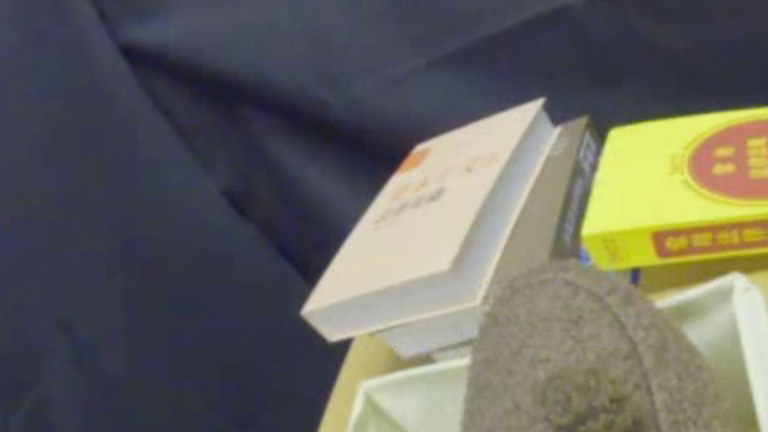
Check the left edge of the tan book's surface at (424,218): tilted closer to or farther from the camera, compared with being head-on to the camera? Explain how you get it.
Normal (right, down, forward): [-0.57, -0.75, -0.33]
Result: Farther.
